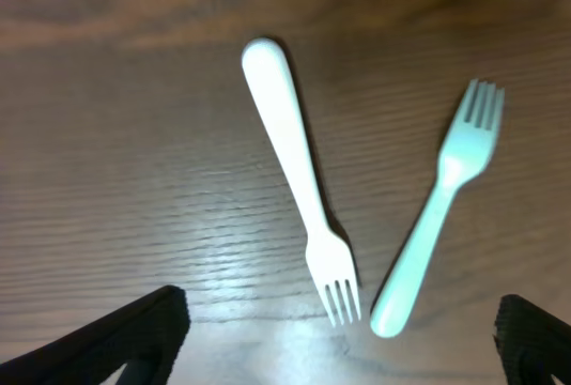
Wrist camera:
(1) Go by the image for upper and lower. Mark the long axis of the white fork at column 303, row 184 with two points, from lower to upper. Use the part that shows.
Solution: column 349, row 322 and column 256, row 39
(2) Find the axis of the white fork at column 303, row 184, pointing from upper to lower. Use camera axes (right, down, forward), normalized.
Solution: [0.32, 0.92, 0.23]
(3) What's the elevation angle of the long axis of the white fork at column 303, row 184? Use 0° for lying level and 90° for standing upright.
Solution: 0 deg
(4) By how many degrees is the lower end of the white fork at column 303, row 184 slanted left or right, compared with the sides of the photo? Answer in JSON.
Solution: {"direction": "right", "degrees": 18}
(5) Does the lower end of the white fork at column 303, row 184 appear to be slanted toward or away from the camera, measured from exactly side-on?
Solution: away
